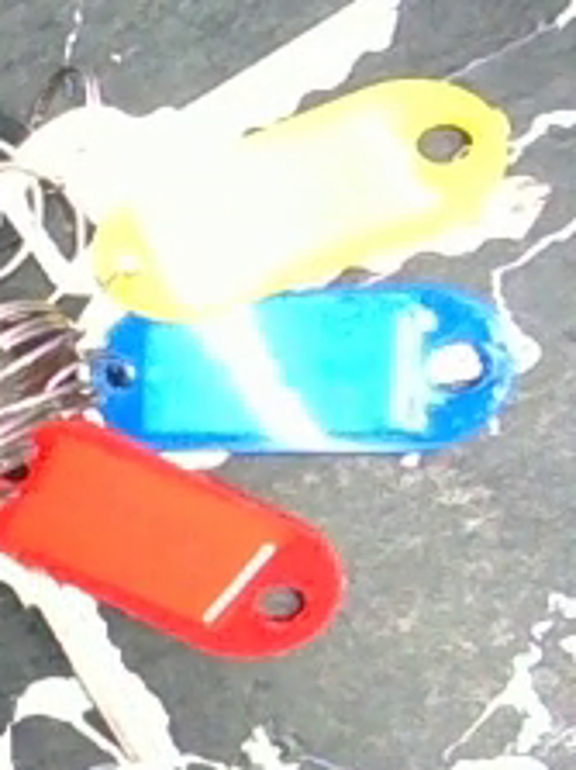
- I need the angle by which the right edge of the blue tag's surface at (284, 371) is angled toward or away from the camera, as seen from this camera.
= away by 6 deg
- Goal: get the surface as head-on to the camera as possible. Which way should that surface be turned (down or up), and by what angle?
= turn it down by 3 deg
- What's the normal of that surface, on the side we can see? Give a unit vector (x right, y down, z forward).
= [0.10, -0.04, -0.99]
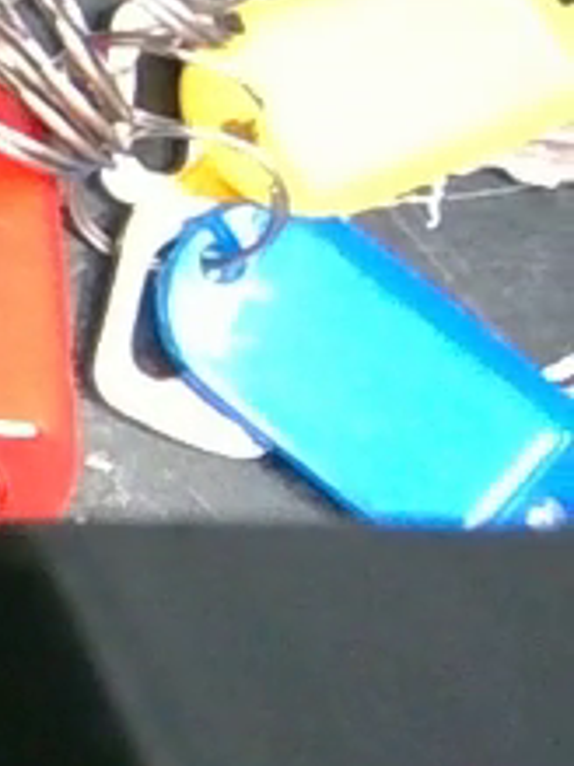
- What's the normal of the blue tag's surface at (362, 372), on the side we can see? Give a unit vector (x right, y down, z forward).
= [0.54, -0.01, -0.84]
